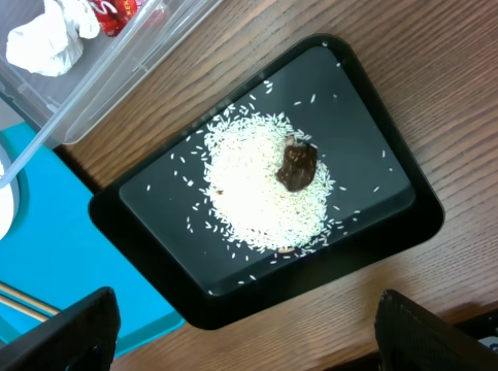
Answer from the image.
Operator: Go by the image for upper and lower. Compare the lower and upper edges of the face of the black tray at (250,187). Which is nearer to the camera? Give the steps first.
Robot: Normal (right, down, forward): x=-0.15, y=0.43, z=-0.89
Result: Upper
